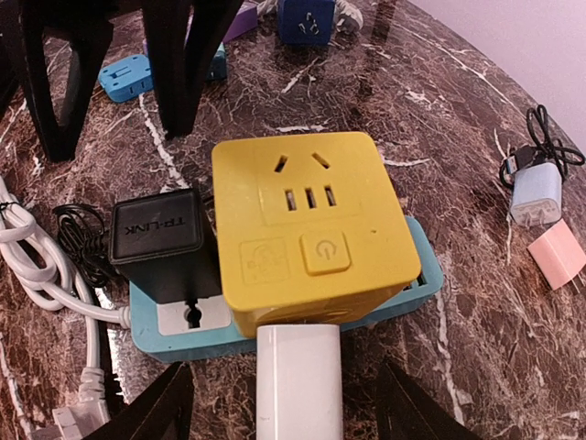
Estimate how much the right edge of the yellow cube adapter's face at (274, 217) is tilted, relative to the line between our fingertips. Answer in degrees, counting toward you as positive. -5
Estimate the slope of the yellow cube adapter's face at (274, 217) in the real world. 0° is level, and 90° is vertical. 5°
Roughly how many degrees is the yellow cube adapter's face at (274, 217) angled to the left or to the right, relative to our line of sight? 3° right
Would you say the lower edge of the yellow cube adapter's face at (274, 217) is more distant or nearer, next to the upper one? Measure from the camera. nearer
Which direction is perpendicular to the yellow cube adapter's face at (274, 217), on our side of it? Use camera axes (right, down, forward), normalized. [0.10, -0.47, -0.88]
